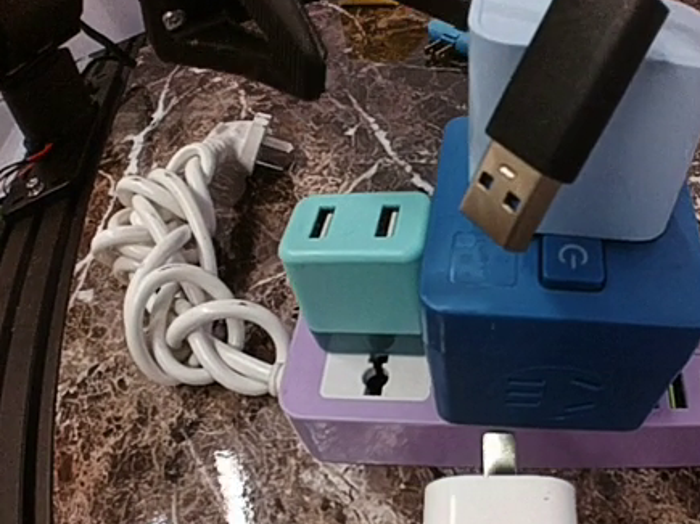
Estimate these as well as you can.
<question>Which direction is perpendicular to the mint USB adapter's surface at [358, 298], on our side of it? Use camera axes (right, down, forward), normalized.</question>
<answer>x=-0.21, y=0.72, z=-0.66</answer>
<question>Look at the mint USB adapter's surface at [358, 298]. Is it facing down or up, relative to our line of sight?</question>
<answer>Down</answer>
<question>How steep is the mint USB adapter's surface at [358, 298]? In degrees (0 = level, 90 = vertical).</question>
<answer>90°</answer>
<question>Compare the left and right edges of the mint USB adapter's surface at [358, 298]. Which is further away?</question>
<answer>The left edge</answer>
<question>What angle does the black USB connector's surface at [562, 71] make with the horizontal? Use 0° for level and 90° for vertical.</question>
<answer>58°</answer>
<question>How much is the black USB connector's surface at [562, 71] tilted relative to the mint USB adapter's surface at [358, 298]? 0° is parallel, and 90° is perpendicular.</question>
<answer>48°</answer>
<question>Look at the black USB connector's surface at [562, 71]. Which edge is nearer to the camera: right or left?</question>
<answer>The right edge</answer>
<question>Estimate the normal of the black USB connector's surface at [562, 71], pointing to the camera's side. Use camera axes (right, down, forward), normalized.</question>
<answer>x=-0.75, y=0.11, z=-0.66</answer>
